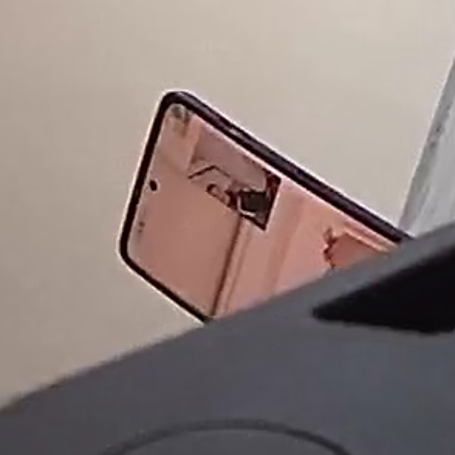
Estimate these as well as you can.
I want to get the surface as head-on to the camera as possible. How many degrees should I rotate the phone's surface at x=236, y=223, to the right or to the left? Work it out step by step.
Normal (right, down, forward): x=-0.52, y=0.15, z=-0.84
Result: turn it 32° right

